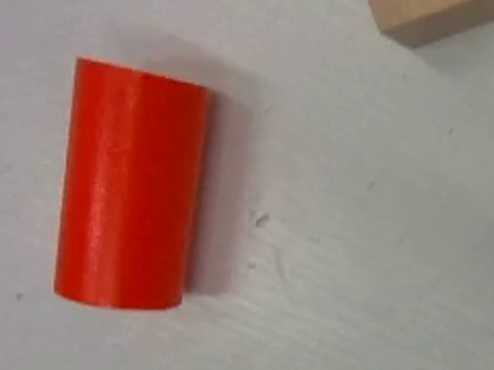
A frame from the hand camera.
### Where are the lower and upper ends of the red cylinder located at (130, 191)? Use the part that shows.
(119, 309) and (141, 70)

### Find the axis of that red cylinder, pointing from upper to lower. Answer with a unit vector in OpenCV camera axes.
x=-0.14, y=0.98, z=0.12

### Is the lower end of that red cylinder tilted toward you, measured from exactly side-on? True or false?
false

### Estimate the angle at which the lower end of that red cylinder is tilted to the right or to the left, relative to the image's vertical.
left by 5 degrees

